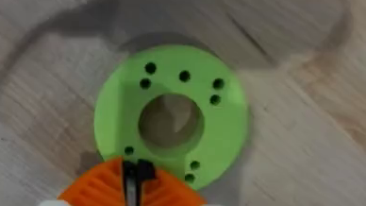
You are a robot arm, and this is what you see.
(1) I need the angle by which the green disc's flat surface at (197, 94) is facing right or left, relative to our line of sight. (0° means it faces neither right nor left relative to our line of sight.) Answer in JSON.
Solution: {"direction": "right", "degrees": 10}
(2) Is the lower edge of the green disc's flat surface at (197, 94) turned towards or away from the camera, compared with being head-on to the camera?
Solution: Away.
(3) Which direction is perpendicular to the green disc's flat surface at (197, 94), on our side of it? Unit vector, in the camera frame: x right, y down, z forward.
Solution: x=0.13, y=0.17, z=-0.98
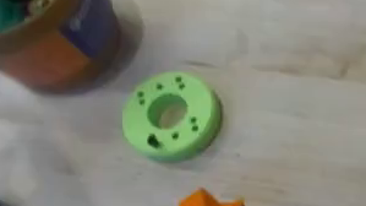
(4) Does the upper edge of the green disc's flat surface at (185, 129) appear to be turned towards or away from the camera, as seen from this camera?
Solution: Away.
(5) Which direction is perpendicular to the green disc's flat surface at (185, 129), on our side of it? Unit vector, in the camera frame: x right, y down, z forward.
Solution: x=-0.38, y=-0.49, z=-0.79
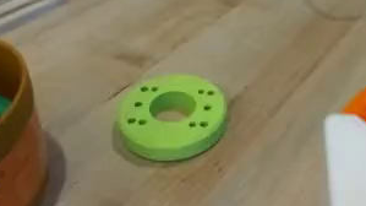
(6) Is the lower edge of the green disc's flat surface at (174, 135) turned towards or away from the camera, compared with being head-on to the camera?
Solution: Towards.
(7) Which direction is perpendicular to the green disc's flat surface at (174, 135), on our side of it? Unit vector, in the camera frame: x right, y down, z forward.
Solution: x=-0.08, y=-0.72, z=-0.69
